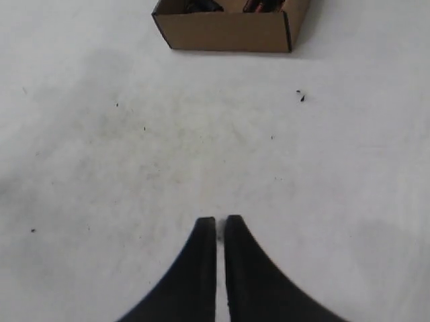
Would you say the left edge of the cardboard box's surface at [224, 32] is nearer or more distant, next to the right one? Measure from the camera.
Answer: more distant
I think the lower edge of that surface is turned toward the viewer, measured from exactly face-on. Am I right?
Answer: no
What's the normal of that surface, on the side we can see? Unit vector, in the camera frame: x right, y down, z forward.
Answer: x=-0.32, y=0.88, z=-0.35
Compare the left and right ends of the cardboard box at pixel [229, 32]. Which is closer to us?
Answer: right
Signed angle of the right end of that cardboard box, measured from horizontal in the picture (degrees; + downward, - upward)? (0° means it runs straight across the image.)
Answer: 1
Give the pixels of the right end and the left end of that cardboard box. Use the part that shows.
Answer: [305, 33] and [153, 31]
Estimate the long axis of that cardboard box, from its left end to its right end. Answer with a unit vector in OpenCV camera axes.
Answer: x=0.89, y=0.18, z=-0.41
